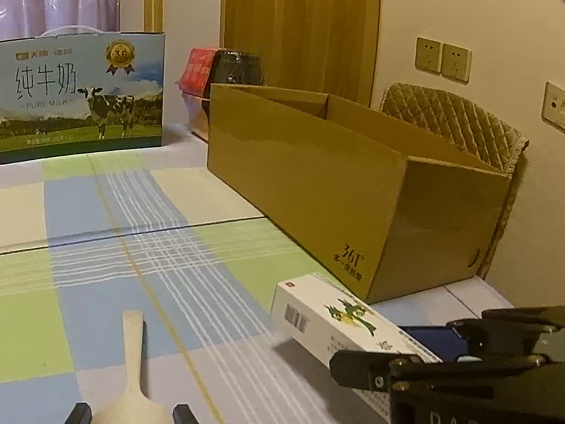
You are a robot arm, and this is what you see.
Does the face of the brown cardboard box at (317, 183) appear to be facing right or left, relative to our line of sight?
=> Left
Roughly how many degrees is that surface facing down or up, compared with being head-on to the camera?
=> 4 degrees down
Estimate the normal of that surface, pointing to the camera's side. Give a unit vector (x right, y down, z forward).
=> x=-0.82, y=0.09, z=-0.56
